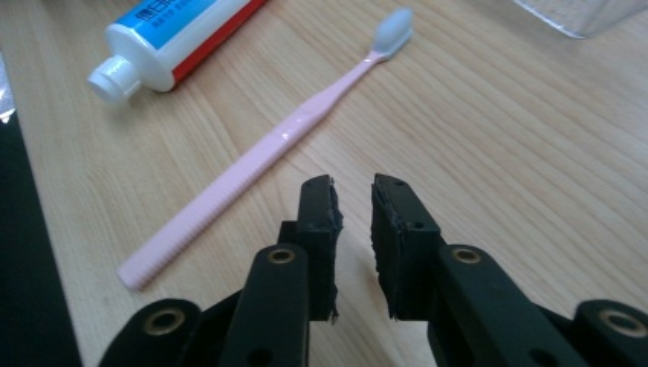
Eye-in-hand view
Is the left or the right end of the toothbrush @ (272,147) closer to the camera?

left

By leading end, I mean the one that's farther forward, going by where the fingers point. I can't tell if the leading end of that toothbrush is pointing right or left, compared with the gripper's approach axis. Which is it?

right

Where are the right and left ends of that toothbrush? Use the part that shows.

(416,18) and (122,281)

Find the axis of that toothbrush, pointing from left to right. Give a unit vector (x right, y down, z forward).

x=0.66, y=-0.67, z=0.33

